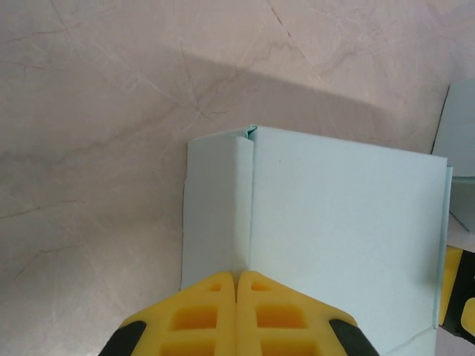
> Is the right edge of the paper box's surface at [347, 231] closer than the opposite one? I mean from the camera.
no
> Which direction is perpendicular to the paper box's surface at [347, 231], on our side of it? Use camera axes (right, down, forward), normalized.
[0.55, 0.07, -0.83]
